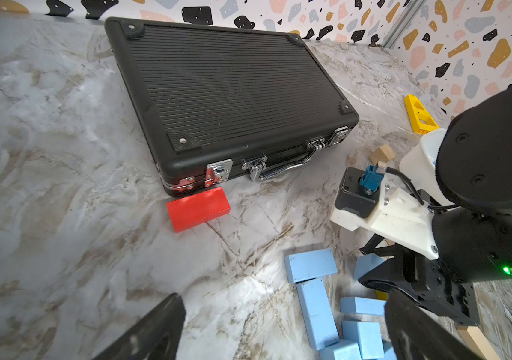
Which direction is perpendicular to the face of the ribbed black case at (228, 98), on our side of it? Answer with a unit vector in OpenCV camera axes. [0.24, -0.49, -0.84]
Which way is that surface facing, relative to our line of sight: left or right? right
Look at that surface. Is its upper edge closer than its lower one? no
